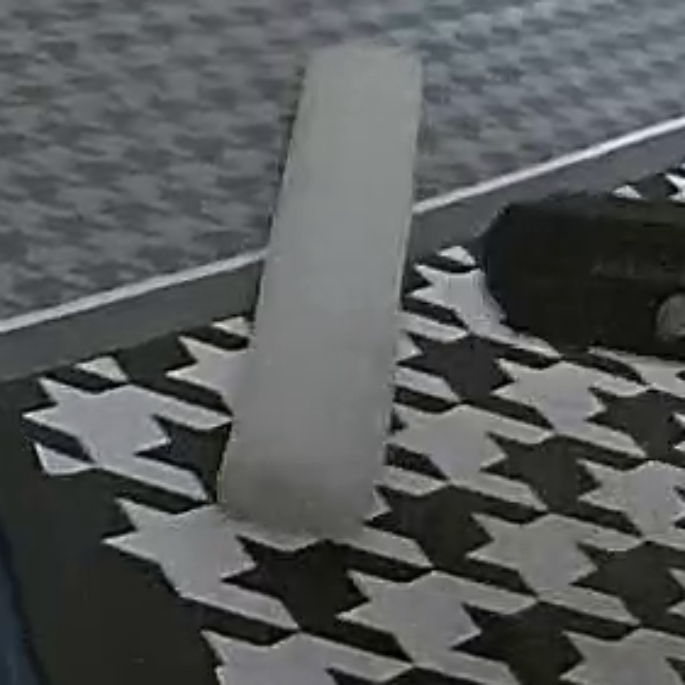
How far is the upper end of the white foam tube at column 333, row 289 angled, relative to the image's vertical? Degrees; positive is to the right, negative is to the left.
9

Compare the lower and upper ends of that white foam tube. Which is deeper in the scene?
Upper

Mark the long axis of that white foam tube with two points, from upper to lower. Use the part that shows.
column 367, row 42 and column 289, row 535

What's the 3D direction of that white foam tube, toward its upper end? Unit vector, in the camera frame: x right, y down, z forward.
(0.10, -0.68, 0.73)

